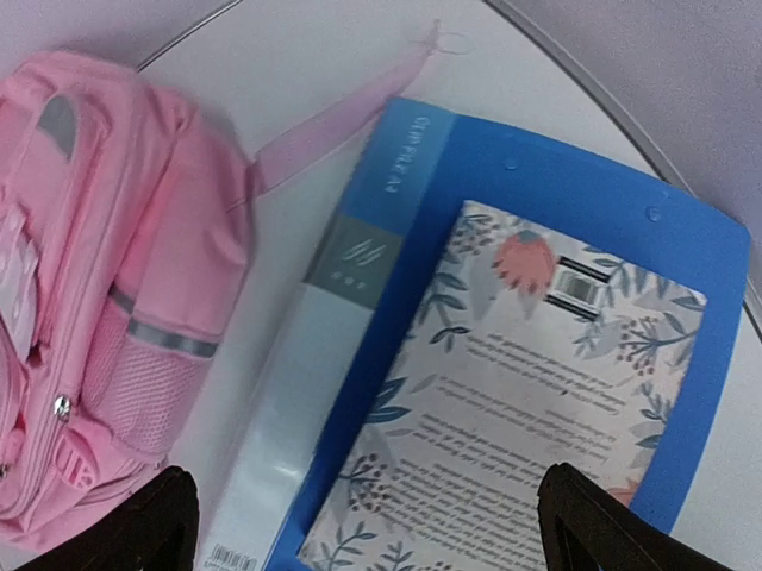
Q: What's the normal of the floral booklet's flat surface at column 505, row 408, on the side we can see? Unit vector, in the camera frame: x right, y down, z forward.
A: x=-0.21, y=-0.23, z=-0.95
